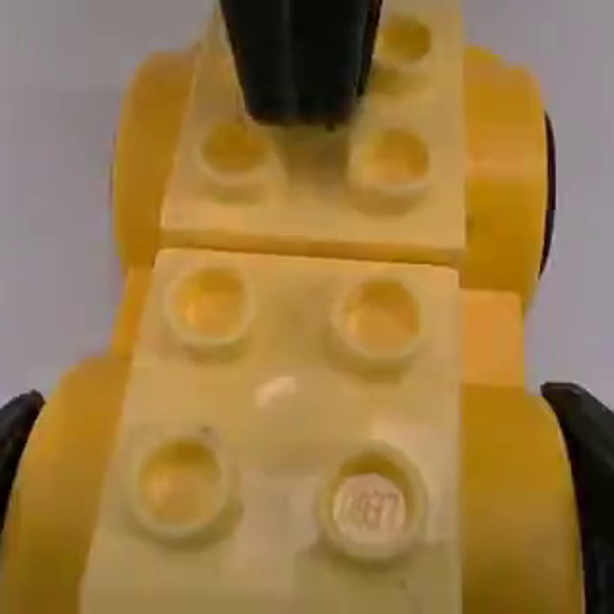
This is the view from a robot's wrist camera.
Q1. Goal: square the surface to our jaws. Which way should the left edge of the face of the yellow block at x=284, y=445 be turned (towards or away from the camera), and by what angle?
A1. turn it 5 degrees towards the camera

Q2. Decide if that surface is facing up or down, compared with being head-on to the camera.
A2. up

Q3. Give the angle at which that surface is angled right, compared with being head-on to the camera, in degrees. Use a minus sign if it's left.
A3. -6

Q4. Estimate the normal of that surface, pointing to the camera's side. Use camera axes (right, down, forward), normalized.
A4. x=-0.07, y=-0.36, z=-0.93

